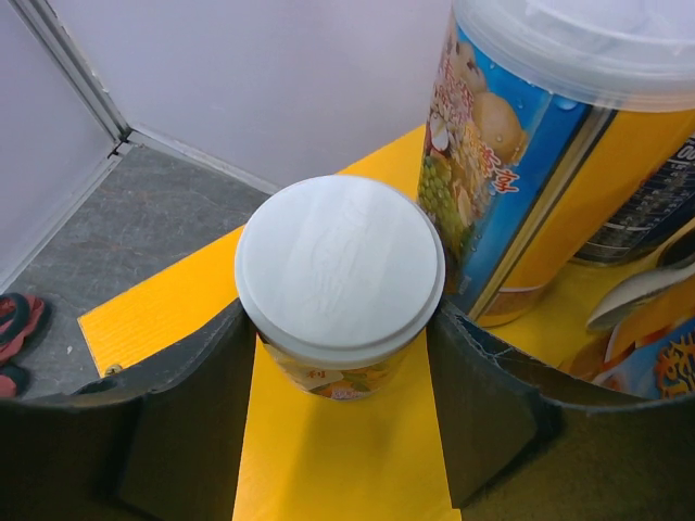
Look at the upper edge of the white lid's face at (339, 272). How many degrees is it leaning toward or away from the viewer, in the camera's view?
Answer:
Away by 17°.
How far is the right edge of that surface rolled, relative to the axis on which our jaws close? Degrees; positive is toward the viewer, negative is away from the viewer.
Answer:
0
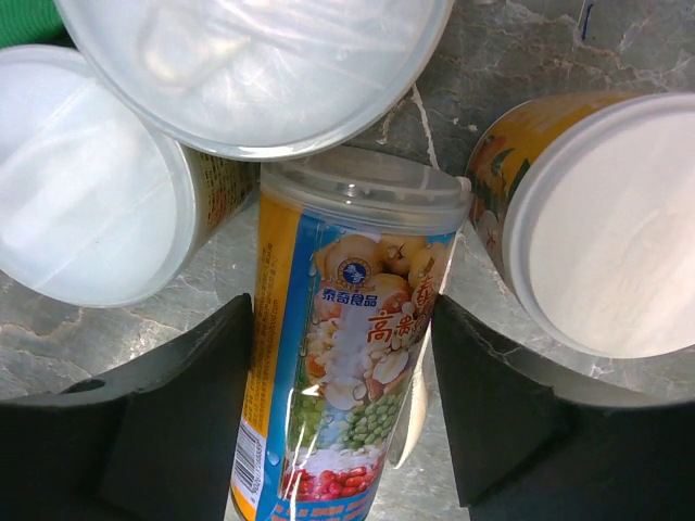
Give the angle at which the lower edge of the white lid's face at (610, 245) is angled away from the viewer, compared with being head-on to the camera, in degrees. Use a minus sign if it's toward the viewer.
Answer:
22
